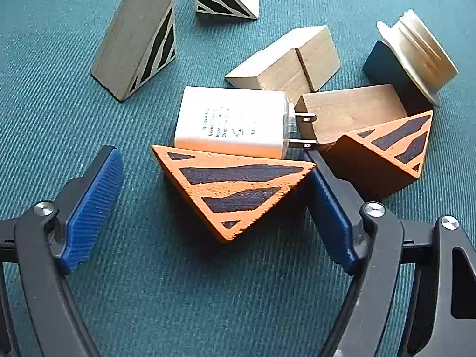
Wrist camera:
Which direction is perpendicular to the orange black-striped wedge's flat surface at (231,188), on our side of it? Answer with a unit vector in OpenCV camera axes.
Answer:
(0.11, -0.69, -0.72)
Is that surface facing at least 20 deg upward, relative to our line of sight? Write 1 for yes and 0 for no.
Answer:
1
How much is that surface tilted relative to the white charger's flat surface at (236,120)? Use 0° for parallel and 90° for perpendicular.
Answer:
28 deg
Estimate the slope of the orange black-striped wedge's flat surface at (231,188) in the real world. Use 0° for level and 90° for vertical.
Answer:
27 deg
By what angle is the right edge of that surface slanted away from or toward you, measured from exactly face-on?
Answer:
8 deg away
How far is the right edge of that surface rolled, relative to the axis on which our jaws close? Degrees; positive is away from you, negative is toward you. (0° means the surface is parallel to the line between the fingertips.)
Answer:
2
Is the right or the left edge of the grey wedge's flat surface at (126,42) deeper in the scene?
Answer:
left
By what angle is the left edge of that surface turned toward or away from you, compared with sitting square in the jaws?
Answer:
25 deg away
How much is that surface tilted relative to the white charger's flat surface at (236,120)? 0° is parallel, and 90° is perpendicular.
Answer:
43 deg
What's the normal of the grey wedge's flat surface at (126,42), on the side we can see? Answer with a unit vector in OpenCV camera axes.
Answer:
(-0.31, 0.33, -0.89)
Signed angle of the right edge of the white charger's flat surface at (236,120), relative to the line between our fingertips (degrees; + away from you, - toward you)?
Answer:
-1
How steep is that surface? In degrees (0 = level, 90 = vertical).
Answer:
2 deg
